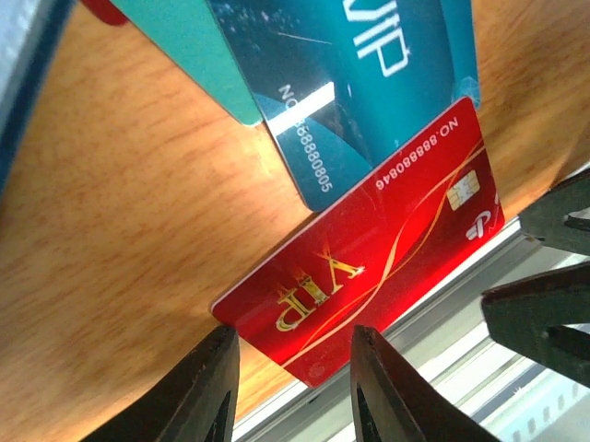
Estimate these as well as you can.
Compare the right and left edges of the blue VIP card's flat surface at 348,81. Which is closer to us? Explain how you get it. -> Normal (right, down, forward): x=0.39, y=0.43, z=-0.81
Result: left
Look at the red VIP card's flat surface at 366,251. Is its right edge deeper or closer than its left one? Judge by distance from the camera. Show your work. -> Normal (right, down, forward): x=0.39, y=0.43, z=-0.81
Result: deeper
